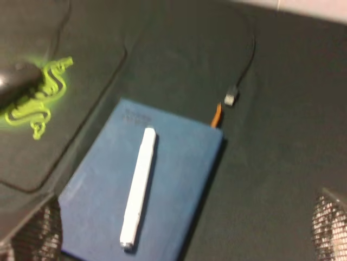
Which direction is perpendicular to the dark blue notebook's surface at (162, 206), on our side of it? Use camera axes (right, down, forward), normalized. (-0.08, -0.56, -0.83)
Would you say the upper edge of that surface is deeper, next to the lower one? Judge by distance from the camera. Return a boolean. true
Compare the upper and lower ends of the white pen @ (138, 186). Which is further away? upper
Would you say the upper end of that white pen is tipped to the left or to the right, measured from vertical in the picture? right
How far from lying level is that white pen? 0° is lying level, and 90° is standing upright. 2 degrees
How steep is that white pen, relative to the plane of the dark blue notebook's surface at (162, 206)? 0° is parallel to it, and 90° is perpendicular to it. 2 degrees
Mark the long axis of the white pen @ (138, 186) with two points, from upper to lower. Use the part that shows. (151, 127) and (125, 251)
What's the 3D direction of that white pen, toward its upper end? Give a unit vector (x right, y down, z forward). (0.13, -0.81, 0.58)
